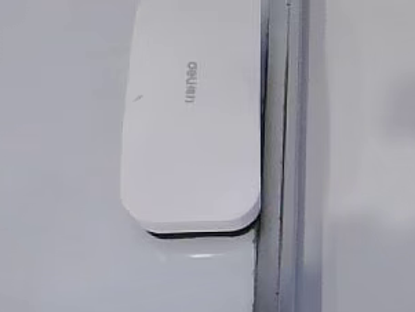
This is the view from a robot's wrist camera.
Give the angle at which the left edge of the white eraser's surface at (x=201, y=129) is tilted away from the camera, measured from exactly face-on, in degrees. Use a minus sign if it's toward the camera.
11
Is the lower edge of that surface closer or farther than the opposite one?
closer
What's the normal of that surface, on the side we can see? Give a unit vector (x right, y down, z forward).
[-0.15, -0.55, -0.82]
